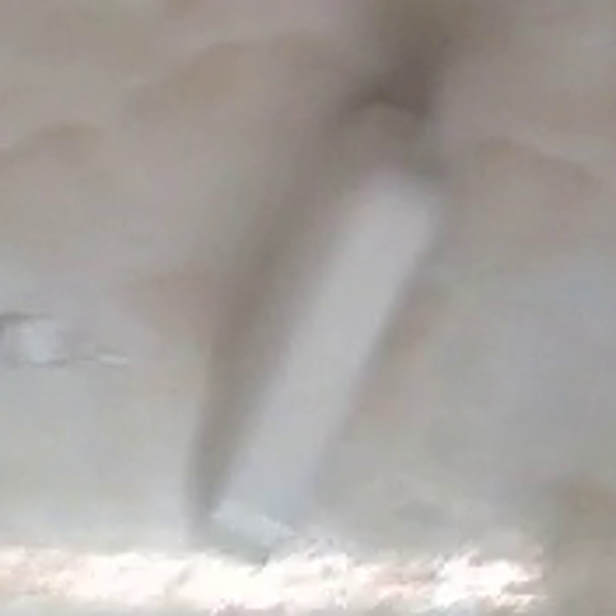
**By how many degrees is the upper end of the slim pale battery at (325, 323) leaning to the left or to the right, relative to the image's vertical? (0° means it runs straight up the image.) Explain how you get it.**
Ends: upper (408, 113); lower (236, 547)
Result: to the right by 22 deg

